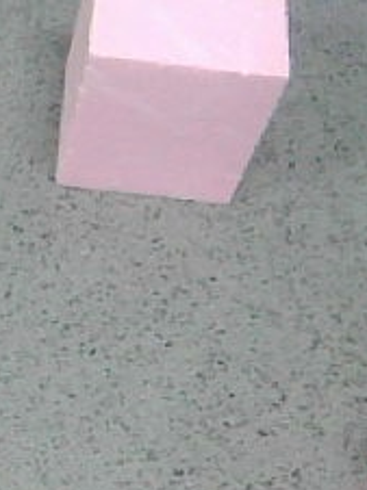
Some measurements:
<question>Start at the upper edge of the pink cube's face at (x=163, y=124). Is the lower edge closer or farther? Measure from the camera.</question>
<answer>farther</answer>
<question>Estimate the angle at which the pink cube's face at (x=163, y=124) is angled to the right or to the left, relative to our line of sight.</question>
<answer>1° left</answer>
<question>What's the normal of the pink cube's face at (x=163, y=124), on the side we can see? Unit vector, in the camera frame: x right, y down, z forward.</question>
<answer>x=-0.01, y=0.78, z=-0.63</answer>
